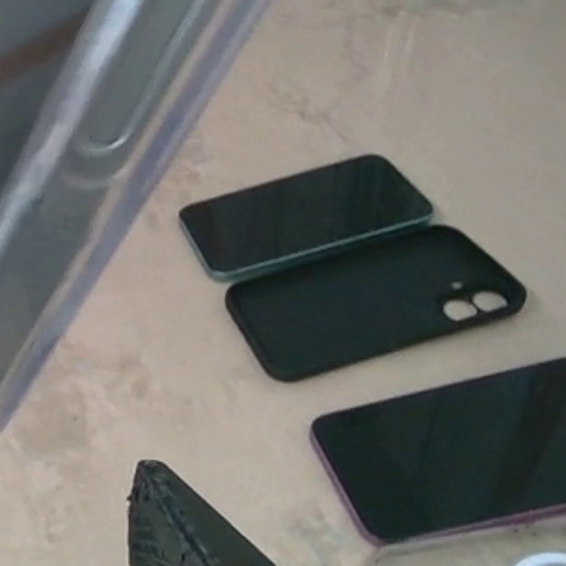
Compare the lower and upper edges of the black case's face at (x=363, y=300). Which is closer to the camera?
the lower edge
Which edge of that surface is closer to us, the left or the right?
the left edge
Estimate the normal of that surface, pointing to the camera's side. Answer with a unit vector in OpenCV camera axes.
x=0.09, y=-0.65, z=-0.76
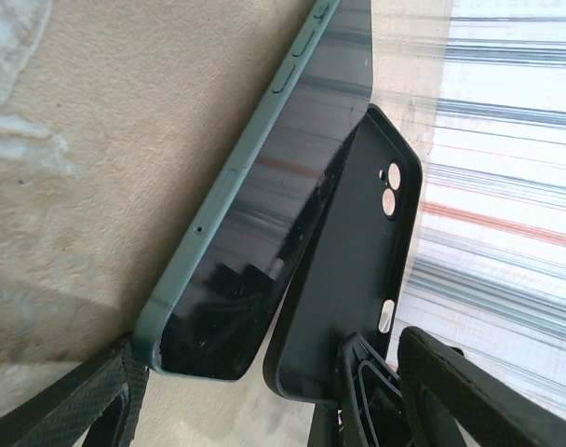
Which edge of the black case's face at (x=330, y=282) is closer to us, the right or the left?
the left edge
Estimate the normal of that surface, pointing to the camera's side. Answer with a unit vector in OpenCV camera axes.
x=0.78, y=0.13, z=-0.61
